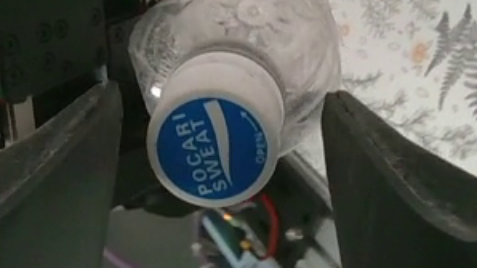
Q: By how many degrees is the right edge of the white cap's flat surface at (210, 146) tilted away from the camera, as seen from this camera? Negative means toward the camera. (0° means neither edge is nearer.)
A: -8
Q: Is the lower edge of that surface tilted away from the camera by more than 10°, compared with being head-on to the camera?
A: yep
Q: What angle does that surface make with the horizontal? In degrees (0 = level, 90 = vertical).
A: 53°
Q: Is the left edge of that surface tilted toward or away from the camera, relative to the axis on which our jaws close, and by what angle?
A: away by 5°
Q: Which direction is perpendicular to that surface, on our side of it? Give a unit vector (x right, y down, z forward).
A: (-0.08, 0.39, -0.92)
